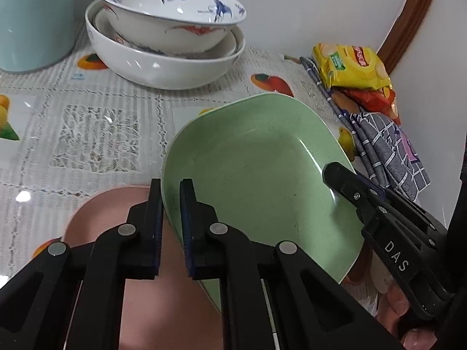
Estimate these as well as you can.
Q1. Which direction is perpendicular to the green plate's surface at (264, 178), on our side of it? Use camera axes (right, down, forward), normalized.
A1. [0.38, -0.21, -0.90]

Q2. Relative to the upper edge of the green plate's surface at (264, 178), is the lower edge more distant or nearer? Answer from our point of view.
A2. Nearer.

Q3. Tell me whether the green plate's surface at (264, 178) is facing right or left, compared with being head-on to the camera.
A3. Right.

